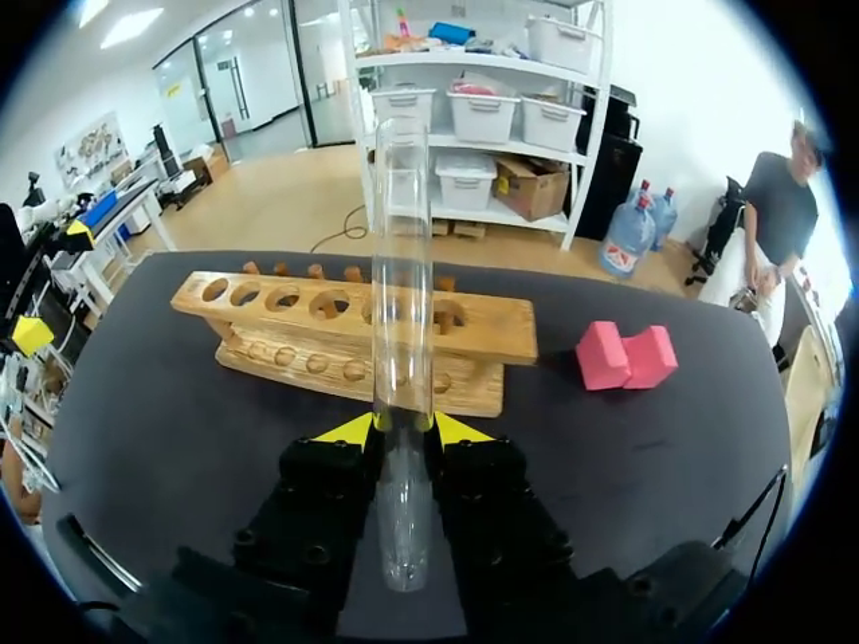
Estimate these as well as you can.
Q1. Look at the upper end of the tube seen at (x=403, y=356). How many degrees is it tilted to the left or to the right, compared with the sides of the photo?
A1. 1° left

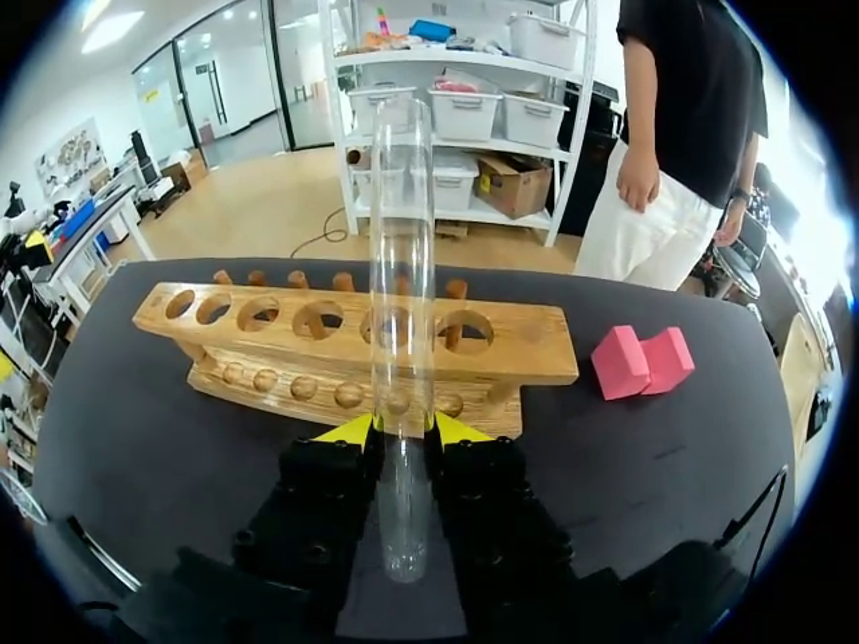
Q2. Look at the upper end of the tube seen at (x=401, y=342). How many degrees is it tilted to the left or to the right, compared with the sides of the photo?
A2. 1° left

